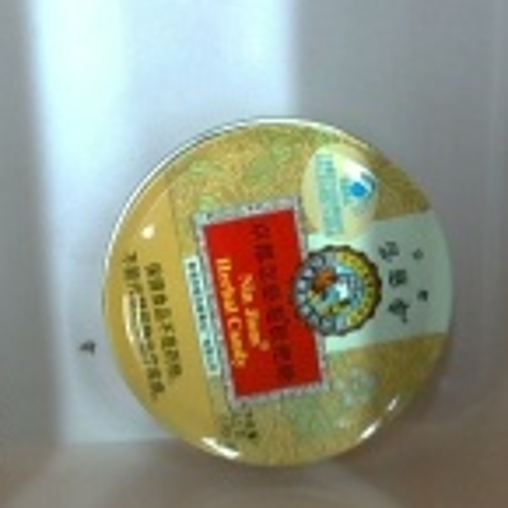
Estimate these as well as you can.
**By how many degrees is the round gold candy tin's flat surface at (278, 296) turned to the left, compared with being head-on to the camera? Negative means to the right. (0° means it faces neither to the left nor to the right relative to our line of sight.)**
-8

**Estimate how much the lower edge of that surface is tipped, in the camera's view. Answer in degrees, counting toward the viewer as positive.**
-11

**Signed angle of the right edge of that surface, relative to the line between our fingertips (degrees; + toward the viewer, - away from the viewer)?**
-1

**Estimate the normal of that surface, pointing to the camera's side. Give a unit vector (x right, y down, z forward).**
[0.10, 0.14, -0.99]

